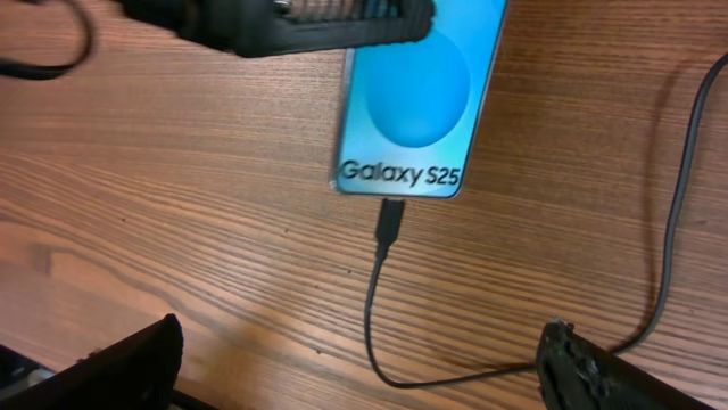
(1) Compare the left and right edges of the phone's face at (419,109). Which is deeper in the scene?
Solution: The right edge.
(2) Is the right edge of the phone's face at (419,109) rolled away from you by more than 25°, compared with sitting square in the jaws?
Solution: No.
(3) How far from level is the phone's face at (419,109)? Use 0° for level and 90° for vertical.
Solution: 36°.
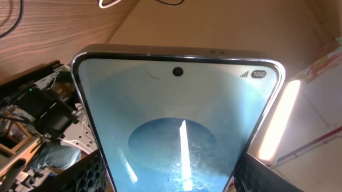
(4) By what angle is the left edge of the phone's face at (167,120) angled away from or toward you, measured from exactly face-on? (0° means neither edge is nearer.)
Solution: 3° away from me.
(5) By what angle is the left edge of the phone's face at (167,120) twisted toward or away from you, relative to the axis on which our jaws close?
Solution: 1° away from me.
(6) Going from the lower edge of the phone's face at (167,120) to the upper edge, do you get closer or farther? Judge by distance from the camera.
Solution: Closer.
